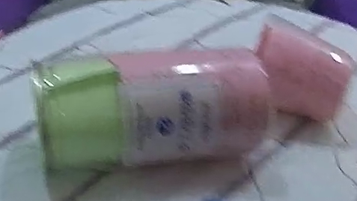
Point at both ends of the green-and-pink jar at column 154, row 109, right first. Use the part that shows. column 272, row 101 and column 36, row 122
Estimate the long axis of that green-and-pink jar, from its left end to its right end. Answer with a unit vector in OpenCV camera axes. (0.96, -0.09, 0.28)
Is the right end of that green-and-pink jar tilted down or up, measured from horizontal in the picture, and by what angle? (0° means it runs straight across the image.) 5 degrees up
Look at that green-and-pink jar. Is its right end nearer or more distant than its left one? more distant
